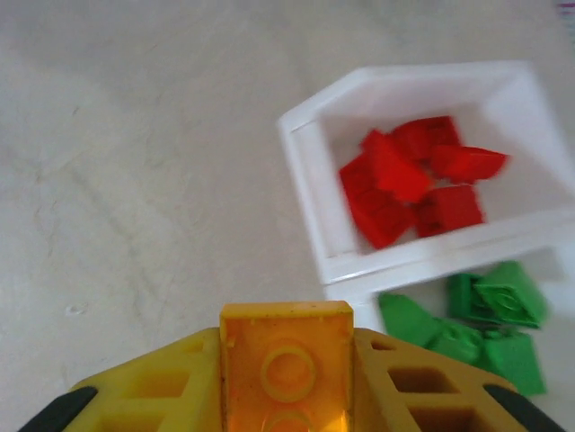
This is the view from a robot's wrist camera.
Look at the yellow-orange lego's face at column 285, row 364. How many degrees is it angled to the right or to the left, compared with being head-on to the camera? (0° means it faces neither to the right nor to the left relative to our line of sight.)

to the right by 2°

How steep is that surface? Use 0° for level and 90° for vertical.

23°

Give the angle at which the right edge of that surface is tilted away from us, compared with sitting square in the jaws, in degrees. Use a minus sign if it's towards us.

3

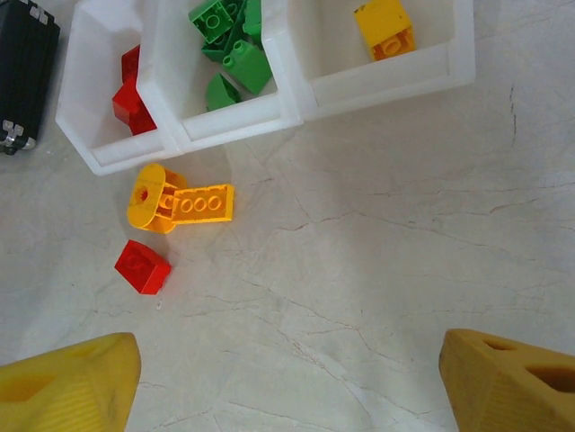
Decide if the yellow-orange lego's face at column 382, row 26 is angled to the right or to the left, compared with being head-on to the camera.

to the left

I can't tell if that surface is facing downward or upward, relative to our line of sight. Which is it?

upward

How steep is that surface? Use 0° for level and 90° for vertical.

1°

